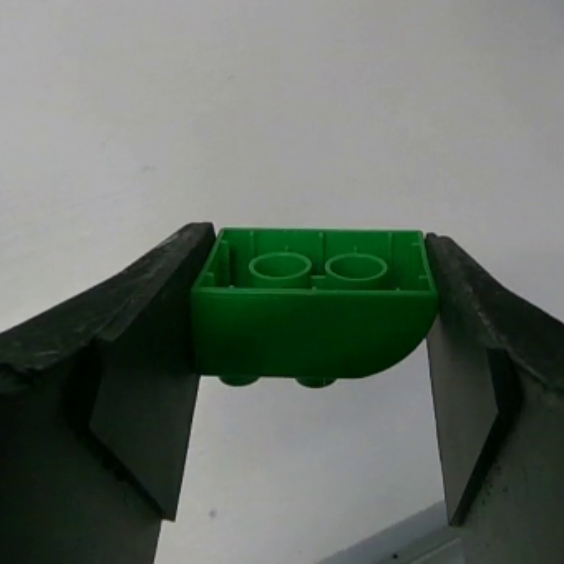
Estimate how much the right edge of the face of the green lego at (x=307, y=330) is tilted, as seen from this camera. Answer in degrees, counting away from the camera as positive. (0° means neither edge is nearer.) -6
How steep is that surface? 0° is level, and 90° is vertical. 38 degrees
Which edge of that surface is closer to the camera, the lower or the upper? the upper edge
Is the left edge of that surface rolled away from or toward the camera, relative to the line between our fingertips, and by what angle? 2 degrees away from the camera
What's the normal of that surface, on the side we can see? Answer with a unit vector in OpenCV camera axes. [-0.12, 0.50, -0.86]
